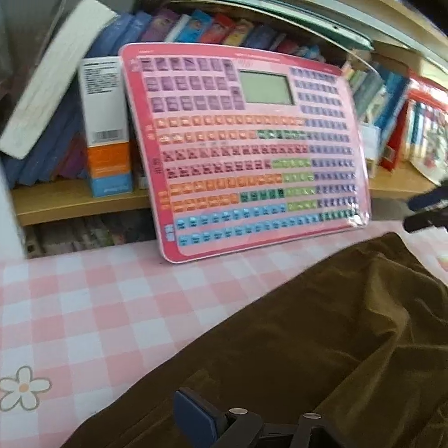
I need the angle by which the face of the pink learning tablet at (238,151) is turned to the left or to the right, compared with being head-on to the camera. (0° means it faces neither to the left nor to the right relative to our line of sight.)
33° right

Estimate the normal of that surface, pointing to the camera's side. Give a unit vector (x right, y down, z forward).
[0.50, 0.05, -0.87]

